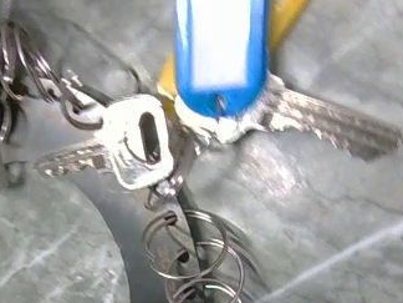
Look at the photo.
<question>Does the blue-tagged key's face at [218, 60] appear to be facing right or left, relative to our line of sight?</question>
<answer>left</answer>
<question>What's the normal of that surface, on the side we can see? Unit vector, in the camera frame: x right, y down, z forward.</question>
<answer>(-0.37, 0.10, -0.92)</answer>
